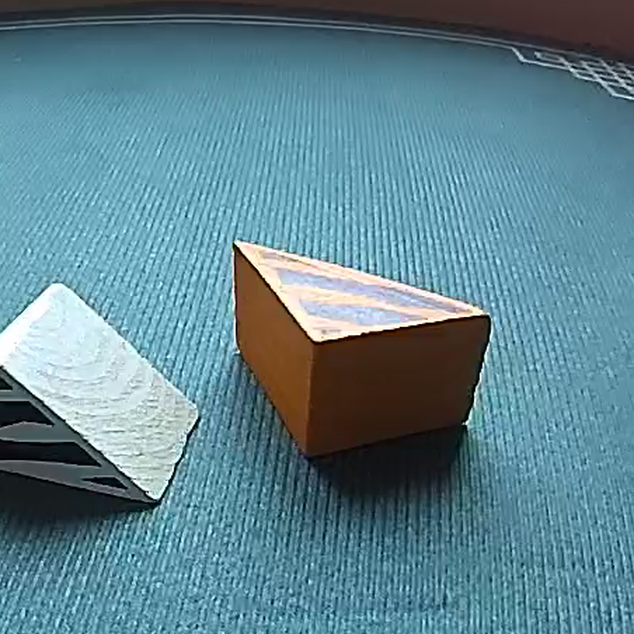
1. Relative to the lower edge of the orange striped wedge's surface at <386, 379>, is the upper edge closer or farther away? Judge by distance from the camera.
closer
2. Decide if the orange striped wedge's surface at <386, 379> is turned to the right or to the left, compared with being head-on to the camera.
right
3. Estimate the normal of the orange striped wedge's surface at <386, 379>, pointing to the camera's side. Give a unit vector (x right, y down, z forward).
x=0.41, y=0.52, z=-0.75
